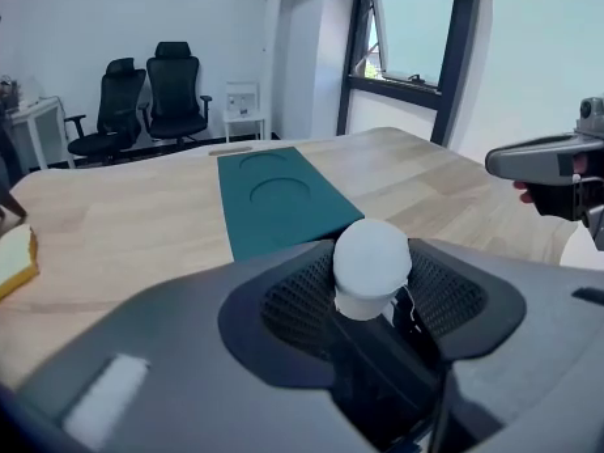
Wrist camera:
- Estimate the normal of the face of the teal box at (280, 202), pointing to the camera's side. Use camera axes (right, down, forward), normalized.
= (-0.04, -0.71, -0.70)
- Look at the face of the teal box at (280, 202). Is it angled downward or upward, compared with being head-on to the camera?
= Up
